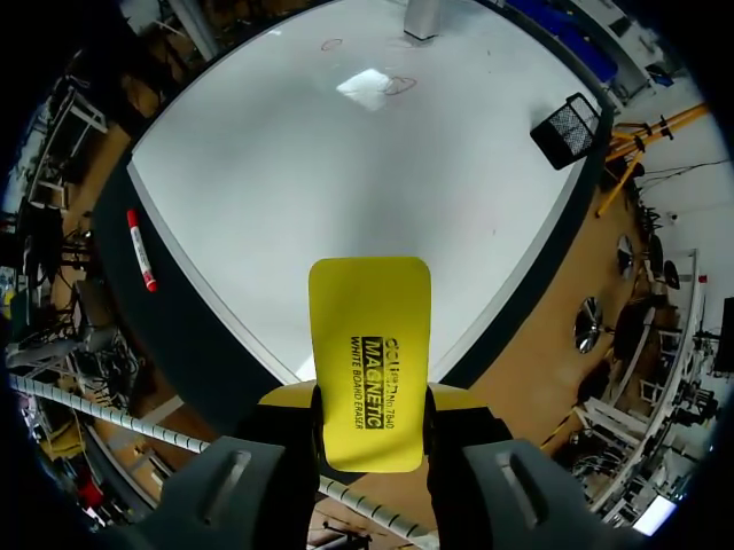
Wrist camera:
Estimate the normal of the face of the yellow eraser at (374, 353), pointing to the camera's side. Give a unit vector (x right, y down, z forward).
x=-0.04, y=-0.05, z=-1.00
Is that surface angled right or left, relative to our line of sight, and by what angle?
0 degrees
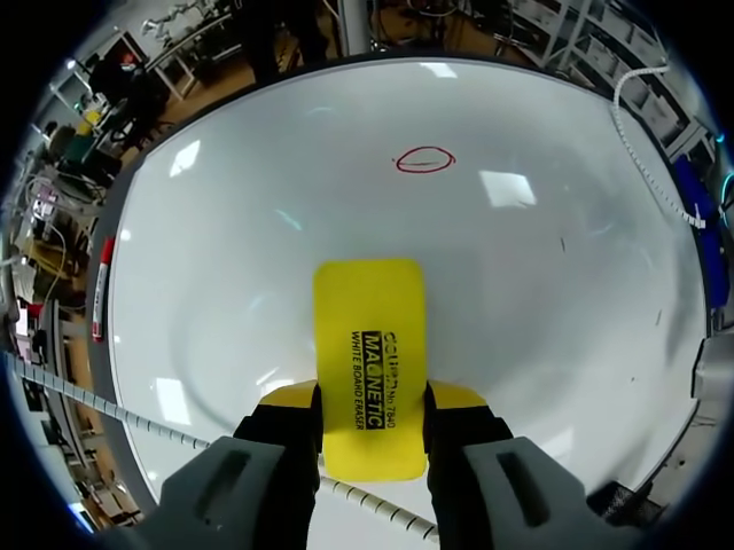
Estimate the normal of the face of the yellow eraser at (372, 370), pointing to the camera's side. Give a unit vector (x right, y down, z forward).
x=-0.03, y=-0.18, z=-0.98
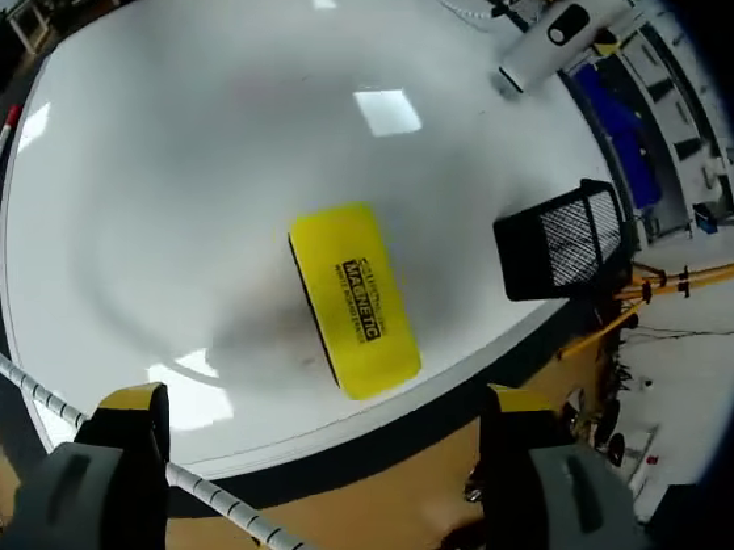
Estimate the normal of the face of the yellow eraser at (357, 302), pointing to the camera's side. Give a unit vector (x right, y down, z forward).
x=0.23, y=-0.08, z=-0.97
